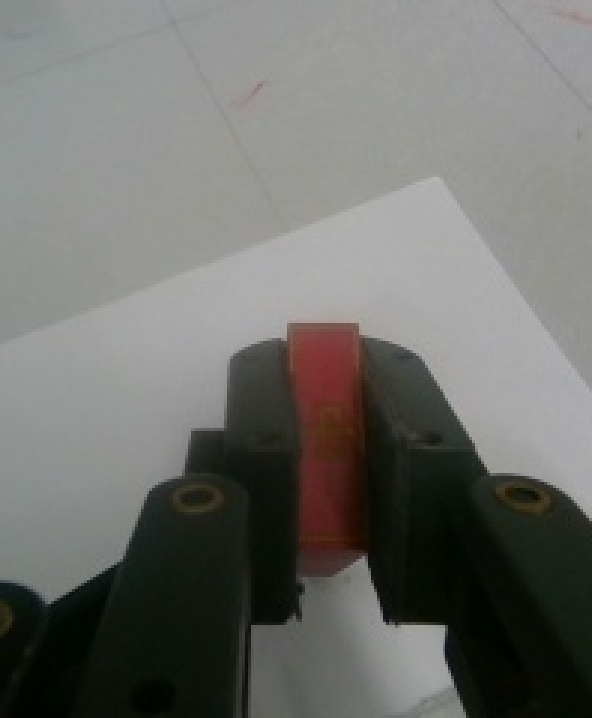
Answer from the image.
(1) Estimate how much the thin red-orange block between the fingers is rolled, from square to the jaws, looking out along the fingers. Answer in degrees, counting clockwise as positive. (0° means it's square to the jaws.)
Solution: 0
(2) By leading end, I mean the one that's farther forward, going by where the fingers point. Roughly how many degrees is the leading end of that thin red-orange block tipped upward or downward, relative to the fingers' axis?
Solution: Upward by 47°
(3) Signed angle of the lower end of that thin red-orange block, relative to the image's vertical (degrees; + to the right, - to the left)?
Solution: 3
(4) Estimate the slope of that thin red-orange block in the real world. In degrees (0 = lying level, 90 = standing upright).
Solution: 1°
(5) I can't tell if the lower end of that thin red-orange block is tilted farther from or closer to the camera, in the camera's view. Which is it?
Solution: Closer to the camera
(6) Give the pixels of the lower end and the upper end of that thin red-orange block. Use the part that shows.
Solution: (338, 575) and (326, 323)
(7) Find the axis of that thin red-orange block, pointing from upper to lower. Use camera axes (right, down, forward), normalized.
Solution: [0.02, 0.90, -0.44]
